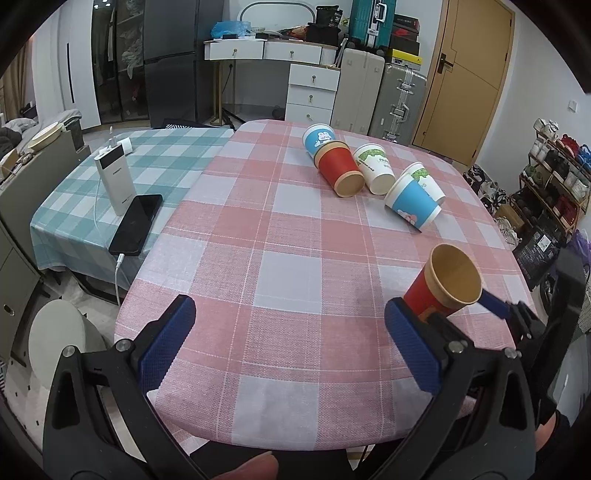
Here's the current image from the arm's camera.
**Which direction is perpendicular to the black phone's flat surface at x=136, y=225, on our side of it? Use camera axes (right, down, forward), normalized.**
x=0.15, y=-0.65, z=-0.74

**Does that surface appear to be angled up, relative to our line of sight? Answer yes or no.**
yes

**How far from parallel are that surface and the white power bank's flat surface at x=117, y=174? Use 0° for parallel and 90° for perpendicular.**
85 degrees

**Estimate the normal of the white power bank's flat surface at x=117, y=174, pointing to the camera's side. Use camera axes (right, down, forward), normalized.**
x=0.95, y=0.27, z=-0.15

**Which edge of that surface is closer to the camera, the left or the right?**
the left edge

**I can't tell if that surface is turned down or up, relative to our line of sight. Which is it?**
down

